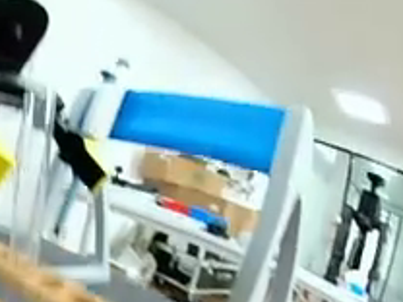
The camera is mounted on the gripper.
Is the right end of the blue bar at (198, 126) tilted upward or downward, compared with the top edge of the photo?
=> down
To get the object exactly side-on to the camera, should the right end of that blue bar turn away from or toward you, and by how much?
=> turn it away from me by 35°
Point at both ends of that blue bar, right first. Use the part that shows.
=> (284, 146) and (110, 113)
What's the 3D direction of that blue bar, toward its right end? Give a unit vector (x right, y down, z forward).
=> x=0.83, y=0.15, z=-0.54
